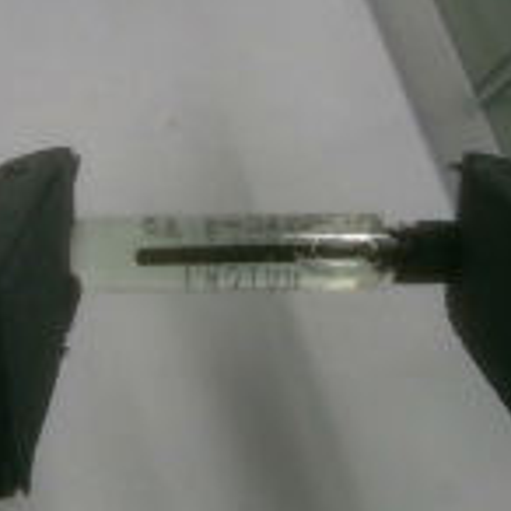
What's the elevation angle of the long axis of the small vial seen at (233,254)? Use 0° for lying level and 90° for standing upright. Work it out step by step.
Ends: right (394,253); left (74,255)
Axis, left to right (right, down, forward): [1.00, -0.01, 0.02]
Up: [0.15, -0.17, -0.97]
Result: 7 degrees
